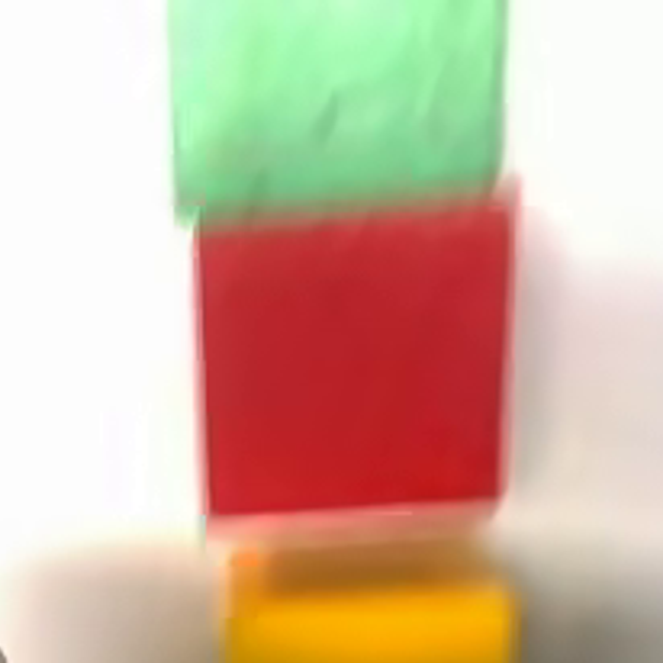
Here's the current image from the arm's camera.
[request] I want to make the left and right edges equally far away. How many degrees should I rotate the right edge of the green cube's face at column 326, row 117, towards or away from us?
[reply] Turn it 2 degrees towards us.
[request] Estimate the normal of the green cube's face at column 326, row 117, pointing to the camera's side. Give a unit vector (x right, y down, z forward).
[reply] [0.04, 0.09, -1.00]
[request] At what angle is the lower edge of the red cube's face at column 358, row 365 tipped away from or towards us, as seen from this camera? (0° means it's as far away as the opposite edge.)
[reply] 6 degrees away.
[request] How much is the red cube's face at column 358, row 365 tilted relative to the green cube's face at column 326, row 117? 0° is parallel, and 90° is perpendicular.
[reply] 1 degree.
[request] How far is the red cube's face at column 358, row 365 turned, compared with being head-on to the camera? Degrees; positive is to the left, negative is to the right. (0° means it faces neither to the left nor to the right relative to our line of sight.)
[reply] -4
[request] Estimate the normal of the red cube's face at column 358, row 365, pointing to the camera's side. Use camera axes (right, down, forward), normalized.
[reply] [0.05, 0.09, -0.99]
